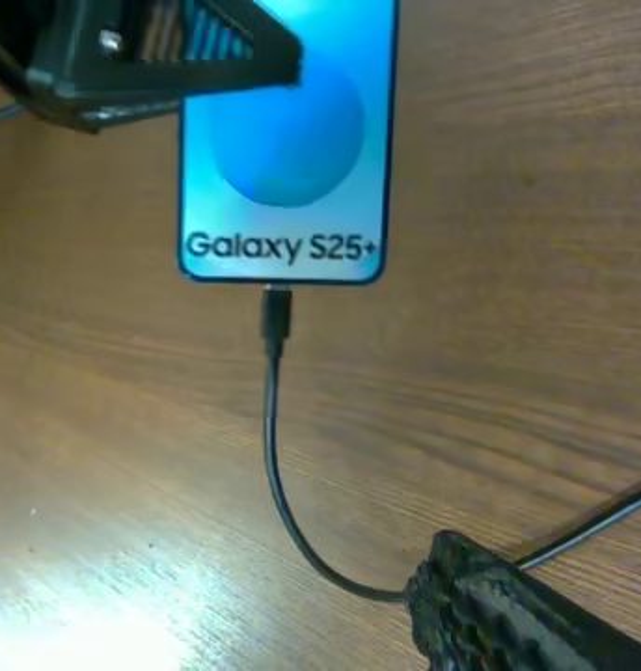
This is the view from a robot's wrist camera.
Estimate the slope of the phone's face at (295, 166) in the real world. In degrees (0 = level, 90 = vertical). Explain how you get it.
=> Normal (right, down, forward): [0.12, 0.14, -0.98]
Up: [-0.54, -0.26, -0.80]
Result: 46 degrees
